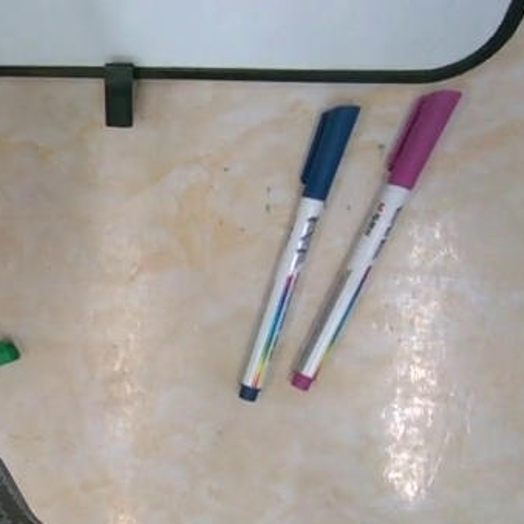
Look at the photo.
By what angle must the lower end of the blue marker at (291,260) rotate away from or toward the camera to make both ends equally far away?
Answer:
Turn it toward the camera by 1 degree.
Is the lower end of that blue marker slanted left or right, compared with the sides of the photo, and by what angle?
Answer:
Left by 18 degrees.
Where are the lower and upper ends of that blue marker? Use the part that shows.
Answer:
(244,400) and (343,104)
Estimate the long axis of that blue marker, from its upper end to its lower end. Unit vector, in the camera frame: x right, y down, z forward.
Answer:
[-0.27, 0.96, 0.02]
